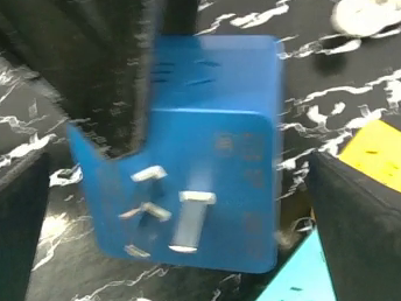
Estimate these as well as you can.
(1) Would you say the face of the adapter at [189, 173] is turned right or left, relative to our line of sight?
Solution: Left.
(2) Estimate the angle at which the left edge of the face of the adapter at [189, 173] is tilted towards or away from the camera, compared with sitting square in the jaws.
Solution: 12 degrees away.
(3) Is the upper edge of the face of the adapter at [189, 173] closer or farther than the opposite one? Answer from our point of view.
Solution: Closer.
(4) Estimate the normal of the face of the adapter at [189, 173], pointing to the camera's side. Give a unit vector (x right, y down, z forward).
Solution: (-0.18, 0.58, -0.80)
